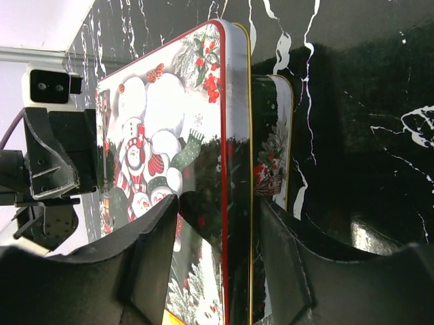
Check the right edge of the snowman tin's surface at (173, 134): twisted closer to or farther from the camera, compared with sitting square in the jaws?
closer
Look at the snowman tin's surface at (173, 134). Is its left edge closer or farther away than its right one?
farther away
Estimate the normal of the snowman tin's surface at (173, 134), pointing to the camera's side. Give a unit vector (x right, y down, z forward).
x=-0.74, y=0.05, z=-0.67
